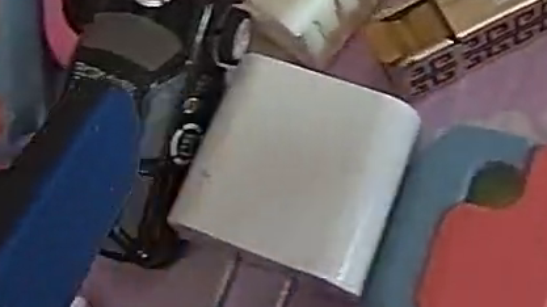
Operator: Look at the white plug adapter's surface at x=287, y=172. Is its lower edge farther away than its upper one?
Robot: no
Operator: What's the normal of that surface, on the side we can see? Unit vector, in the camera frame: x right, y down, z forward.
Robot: (-0.15, -0.31, -0.94)
